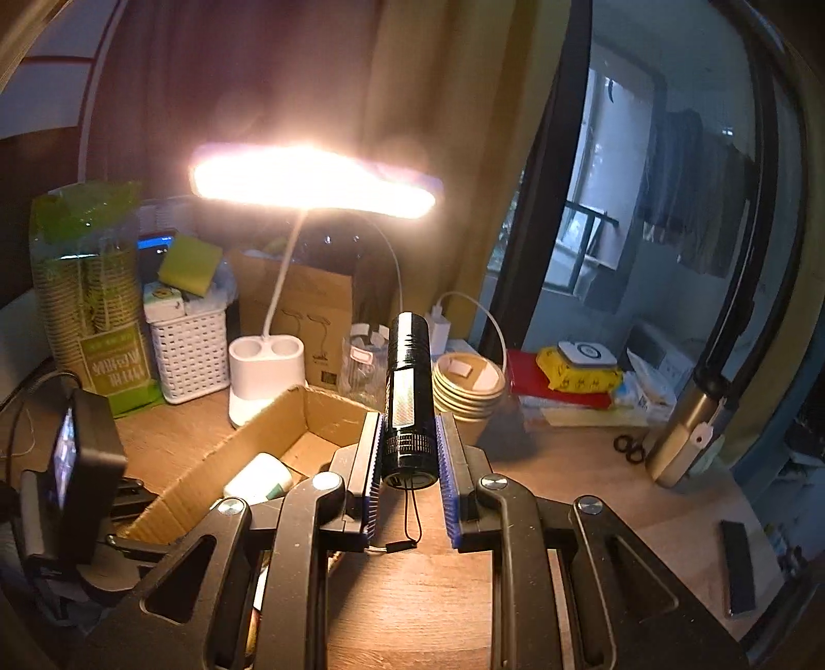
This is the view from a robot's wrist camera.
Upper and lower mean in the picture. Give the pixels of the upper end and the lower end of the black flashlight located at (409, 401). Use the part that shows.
(408, 312) and (410, 489)
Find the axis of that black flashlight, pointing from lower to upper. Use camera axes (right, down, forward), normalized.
(-0.02, -0.61, 0.79)
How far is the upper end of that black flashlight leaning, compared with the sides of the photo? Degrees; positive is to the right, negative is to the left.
-1
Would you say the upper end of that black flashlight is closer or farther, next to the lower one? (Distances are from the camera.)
farther
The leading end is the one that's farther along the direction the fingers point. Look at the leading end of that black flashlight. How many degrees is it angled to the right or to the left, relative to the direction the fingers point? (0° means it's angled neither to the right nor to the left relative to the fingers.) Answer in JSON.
{"direction": "none", "degrees": 0}
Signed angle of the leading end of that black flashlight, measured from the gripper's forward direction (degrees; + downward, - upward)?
-23
